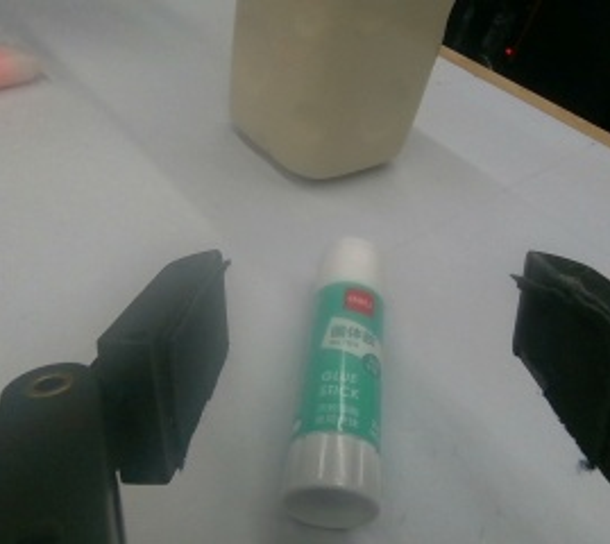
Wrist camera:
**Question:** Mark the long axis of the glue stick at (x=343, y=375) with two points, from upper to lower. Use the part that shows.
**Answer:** (x=355, y=238) and (x=330, y=527)

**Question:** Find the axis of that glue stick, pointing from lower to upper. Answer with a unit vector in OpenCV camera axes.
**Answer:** [0.13, -0.71, 0.69]

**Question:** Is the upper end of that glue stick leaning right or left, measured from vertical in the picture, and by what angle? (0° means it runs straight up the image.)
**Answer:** 5° right

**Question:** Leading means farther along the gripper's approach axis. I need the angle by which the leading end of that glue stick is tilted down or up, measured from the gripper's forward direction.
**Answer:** 28° up

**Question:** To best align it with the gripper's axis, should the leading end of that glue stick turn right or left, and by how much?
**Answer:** turn it 6° left

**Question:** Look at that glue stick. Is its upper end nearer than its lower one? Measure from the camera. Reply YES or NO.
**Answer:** NO

